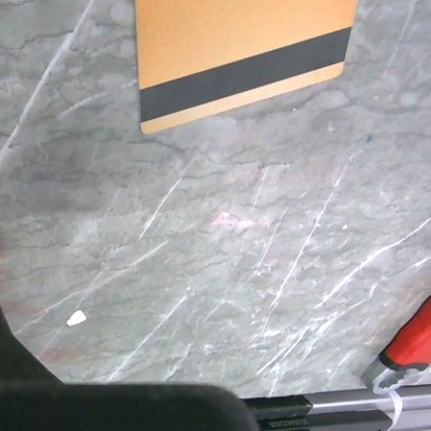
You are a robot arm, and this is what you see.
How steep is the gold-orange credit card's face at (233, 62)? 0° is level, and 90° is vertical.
0 deg.
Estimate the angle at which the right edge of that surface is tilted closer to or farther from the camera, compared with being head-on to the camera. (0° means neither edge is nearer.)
37 deg farther.
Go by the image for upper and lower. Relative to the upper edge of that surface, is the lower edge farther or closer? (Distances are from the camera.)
Farther.
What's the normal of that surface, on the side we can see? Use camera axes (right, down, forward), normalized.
[0.56, 0.48, -0.68]
